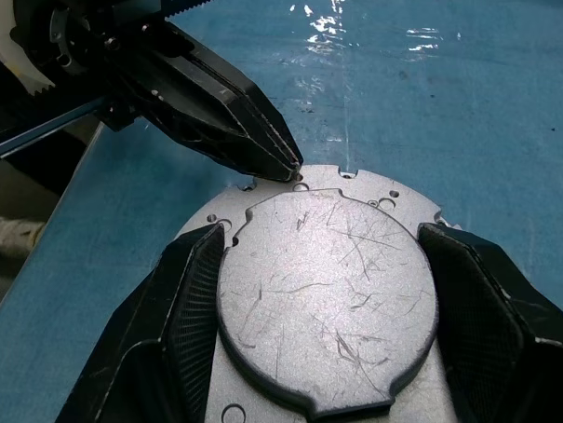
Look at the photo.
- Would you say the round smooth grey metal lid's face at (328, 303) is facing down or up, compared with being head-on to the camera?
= Up.
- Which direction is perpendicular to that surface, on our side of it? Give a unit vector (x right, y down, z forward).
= [-0.02, -0.68, -0.73]
